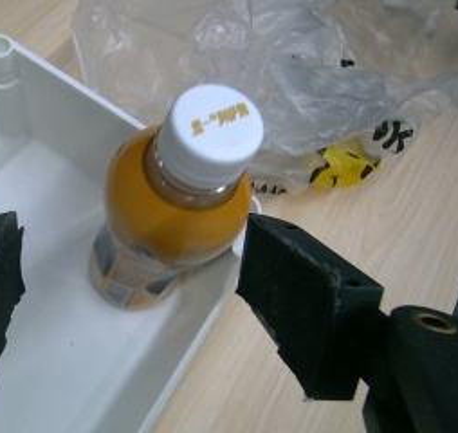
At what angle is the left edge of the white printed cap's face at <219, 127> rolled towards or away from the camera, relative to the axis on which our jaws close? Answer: towards by 5 degrees
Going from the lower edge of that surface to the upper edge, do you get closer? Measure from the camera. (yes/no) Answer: no
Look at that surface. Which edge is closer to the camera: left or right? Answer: left
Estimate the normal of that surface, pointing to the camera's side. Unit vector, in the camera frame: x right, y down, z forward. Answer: (0.38, -0.35, -0.86)
